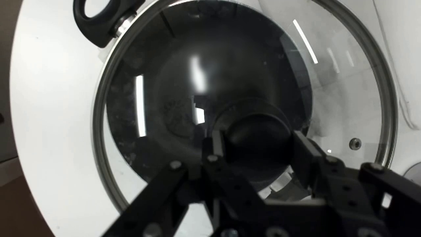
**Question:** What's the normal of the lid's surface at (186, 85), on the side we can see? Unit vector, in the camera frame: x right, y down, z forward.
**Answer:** [-0.01, 0.10, -1.00]

